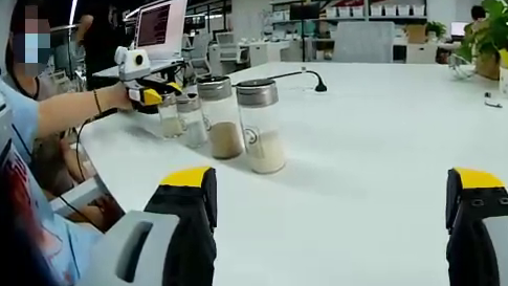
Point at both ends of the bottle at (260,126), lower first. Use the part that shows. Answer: (270,173) and (253,80)
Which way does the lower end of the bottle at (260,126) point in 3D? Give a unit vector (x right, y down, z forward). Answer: (0.17, 0.89, 0.43)
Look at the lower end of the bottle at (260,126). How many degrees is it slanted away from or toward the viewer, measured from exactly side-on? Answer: 23° away
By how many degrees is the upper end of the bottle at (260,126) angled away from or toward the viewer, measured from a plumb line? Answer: 2° away
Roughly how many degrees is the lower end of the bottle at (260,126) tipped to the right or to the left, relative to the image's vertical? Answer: 10° right
